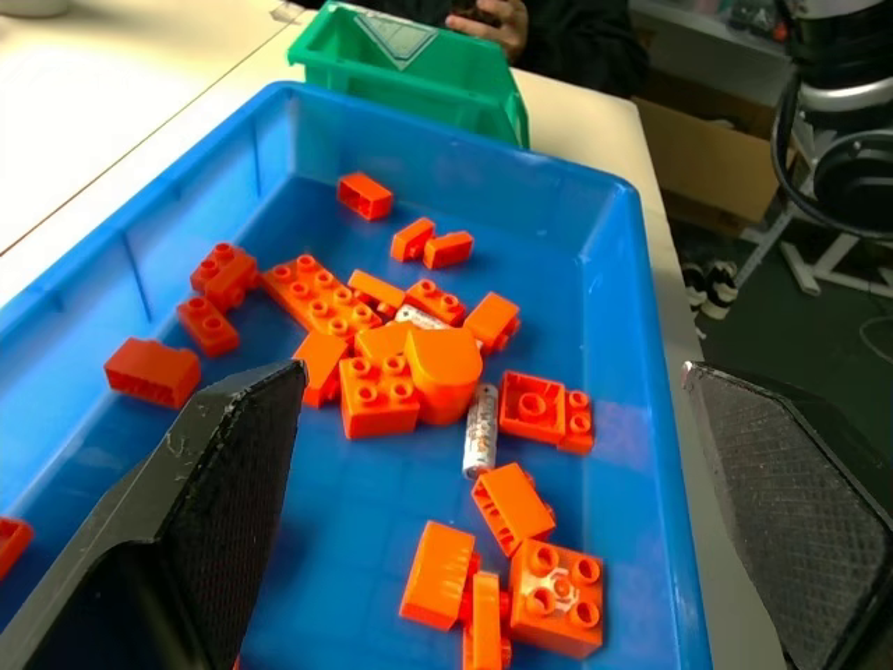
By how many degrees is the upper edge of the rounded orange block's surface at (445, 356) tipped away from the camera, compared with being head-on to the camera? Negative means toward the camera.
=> 41
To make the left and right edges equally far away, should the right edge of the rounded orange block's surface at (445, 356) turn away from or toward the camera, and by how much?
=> Turn it toward the camera by 14°.
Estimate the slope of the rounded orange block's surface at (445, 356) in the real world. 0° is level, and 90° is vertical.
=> 3°.
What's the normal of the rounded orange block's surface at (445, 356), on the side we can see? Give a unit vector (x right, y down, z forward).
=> (0.19, -0.68, -0.71)
